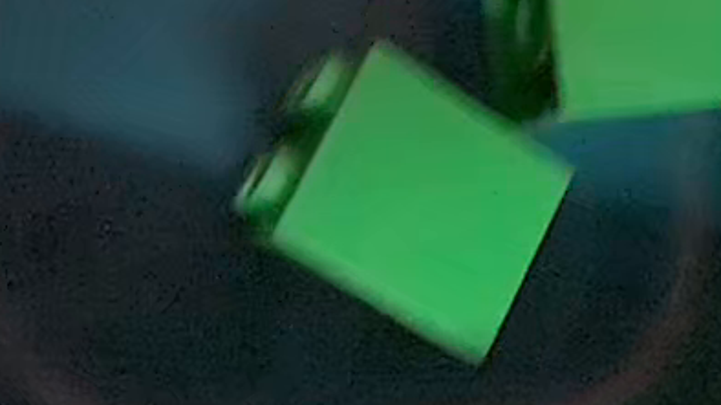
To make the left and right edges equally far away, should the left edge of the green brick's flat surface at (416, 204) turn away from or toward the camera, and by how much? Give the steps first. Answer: Normal (right, down, forward): [0.23, -0.01, -0.97]
Result: Turn it 16° away from the camera
